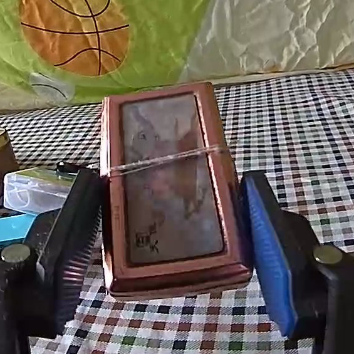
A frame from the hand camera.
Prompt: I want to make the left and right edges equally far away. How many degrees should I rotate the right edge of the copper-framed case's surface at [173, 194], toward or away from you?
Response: turn it 8° away from me

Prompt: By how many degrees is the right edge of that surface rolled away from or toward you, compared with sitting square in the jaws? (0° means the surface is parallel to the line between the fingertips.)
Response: 8° toward

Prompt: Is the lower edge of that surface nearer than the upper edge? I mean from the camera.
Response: yep

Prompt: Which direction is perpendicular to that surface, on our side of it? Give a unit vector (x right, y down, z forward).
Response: (-0.12, -0.46, -0.88)

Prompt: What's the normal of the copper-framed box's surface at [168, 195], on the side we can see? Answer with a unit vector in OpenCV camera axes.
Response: (-0.12, -0.46, -0.88)

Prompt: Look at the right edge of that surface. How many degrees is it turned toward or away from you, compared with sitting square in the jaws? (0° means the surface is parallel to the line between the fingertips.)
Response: 8° toward

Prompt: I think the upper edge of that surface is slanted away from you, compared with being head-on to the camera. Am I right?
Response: yep

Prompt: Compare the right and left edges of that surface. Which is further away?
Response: left

